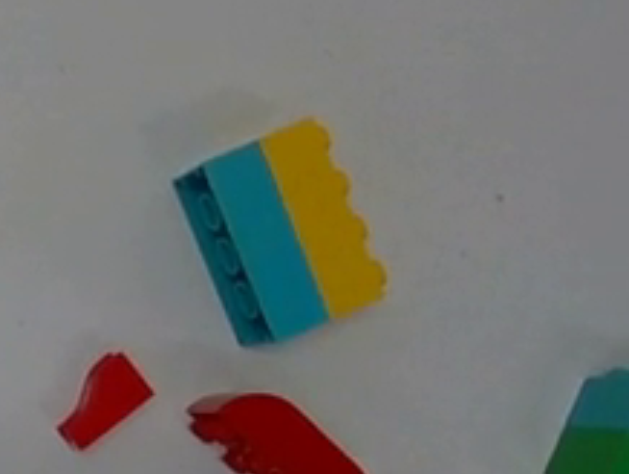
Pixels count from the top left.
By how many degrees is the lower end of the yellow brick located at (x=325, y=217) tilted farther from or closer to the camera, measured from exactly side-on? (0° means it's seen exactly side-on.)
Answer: Farther by 2 deg.
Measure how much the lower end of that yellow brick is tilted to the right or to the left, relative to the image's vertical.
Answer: Right by 21 deg.
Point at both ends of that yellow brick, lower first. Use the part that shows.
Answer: (x=361, y=309) and (x=290, y=126)
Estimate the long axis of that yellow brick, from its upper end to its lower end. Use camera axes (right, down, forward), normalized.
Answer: [0.36, 0.93, 0.04]
